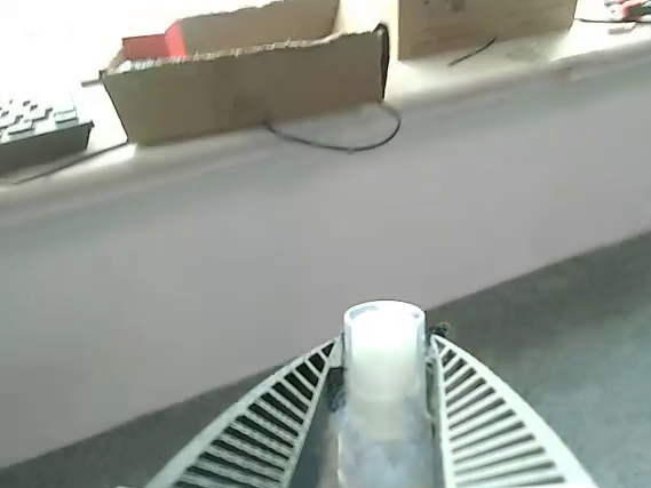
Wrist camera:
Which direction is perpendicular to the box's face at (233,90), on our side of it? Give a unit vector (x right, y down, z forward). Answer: (0.15, 0.68, -0.72)
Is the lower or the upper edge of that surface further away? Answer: lower
